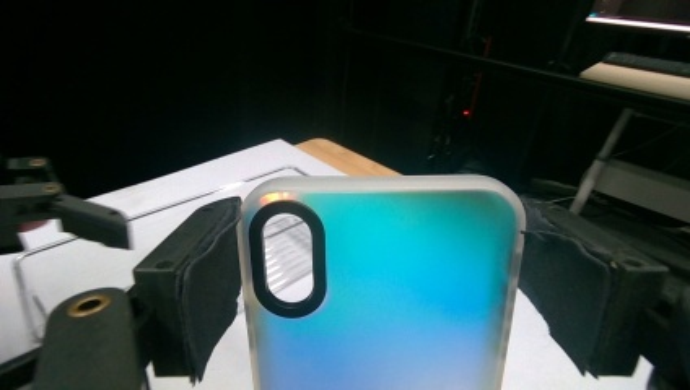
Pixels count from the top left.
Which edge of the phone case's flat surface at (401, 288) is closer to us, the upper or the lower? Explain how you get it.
Normal (right, down, forward): (0.00, 0.26, -0.97)
Result: Upper.
